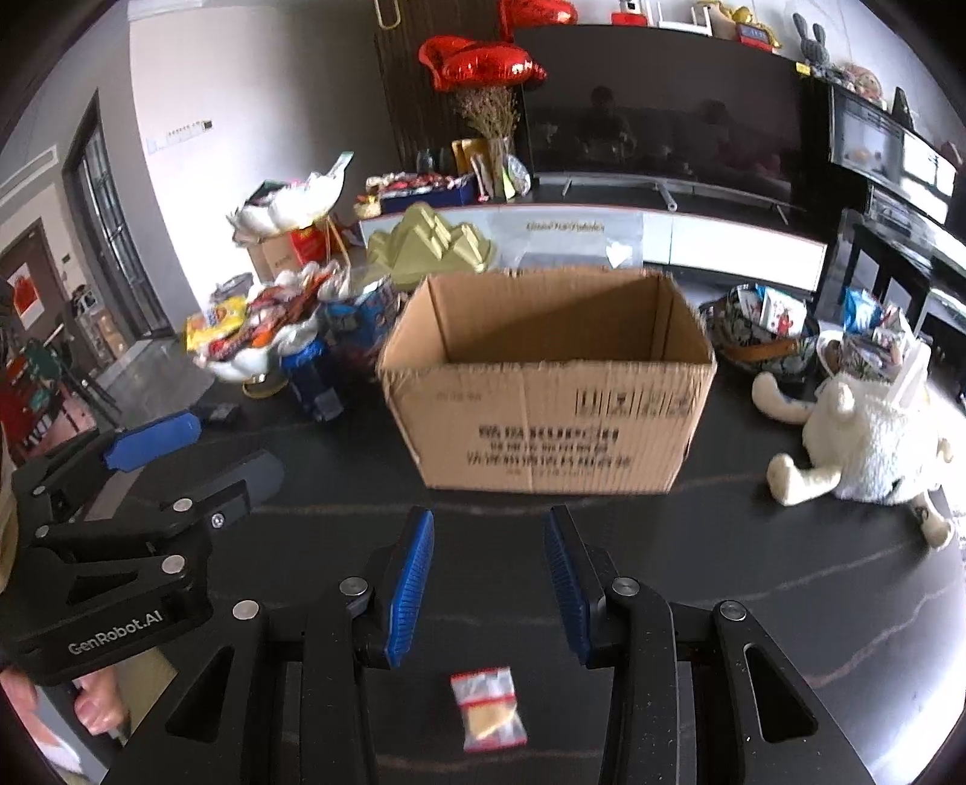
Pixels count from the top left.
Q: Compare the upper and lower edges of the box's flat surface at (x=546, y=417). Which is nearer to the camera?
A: upper
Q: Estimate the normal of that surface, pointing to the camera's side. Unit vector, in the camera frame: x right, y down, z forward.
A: x=-0.15, y=0.70, z=-0.70
